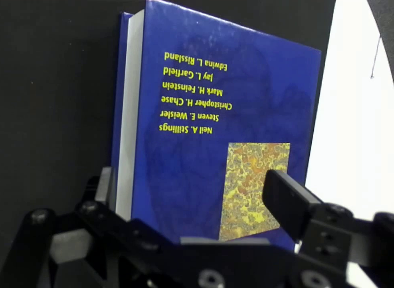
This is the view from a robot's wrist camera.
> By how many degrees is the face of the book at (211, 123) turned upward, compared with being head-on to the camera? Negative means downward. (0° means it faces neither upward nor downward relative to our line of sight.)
-4
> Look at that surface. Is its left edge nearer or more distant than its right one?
Nearer.
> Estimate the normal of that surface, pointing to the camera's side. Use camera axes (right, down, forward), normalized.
x=0.66, y=0.11, z=-0.74
